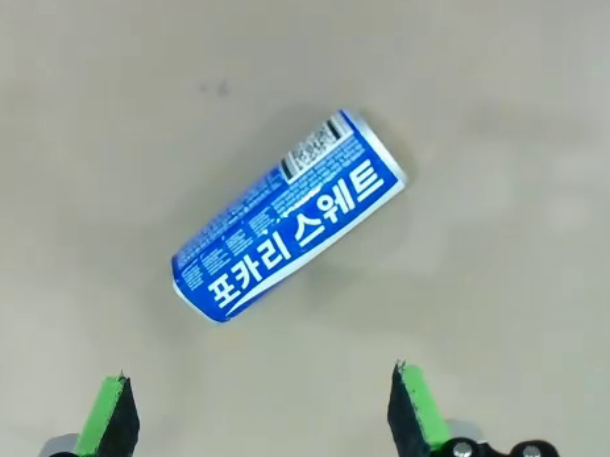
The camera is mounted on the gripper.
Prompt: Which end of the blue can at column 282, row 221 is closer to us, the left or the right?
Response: right

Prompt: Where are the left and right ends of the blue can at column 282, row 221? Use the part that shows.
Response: column 187, row 304 and column 378, row 138

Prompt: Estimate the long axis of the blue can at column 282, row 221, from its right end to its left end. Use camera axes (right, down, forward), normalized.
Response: x=-0.74, y=0.63, z=0.24

